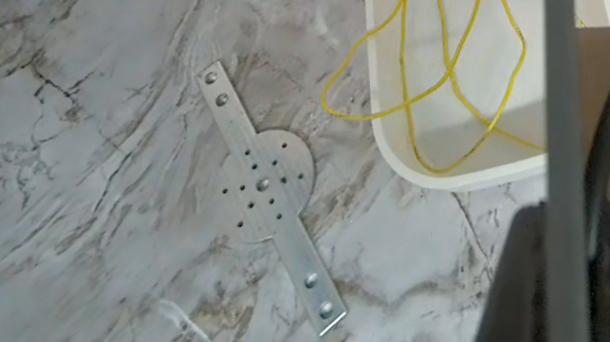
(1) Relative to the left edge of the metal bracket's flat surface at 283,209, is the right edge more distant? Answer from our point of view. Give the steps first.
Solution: Normal (right, down, forward): (-0.31, -0.25, -0.92)
Result: Nope.
